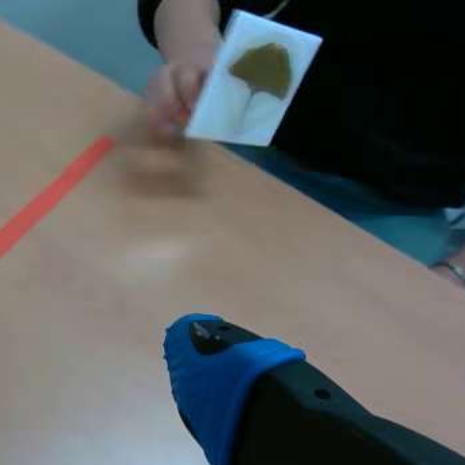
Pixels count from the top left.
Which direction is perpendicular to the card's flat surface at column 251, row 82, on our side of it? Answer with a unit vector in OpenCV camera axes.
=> [0.49, 0.53, -0.69]
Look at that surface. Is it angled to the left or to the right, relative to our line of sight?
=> To the right.
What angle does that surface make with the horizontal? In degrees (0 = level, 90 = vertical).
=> 72 deg.
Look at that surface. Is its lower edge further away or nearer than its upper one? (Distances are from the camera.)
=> Further away.
